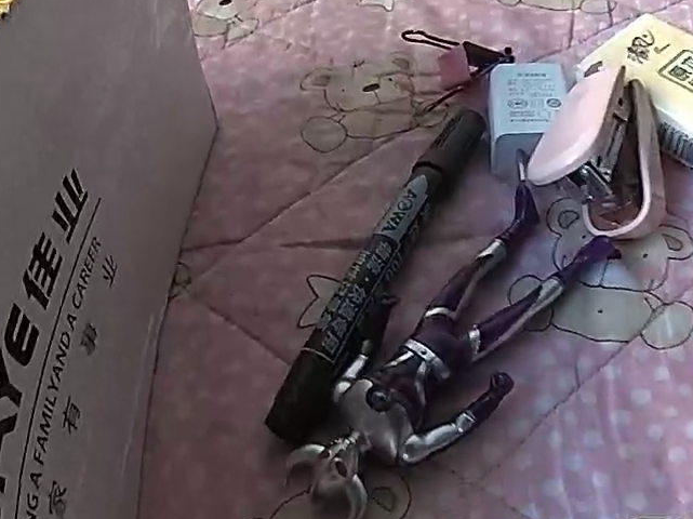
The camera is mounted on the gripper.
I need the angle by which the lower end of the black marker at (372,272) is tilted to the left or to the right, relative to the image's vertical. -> 31 degrees left
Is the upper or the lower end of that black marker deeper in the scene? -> upper
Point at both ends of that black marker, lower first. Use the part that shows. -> (282,439) and (477,113)
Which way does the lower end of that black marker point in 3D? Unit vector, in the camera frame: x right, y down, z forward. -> (-0.47, 0.74, -0.48)
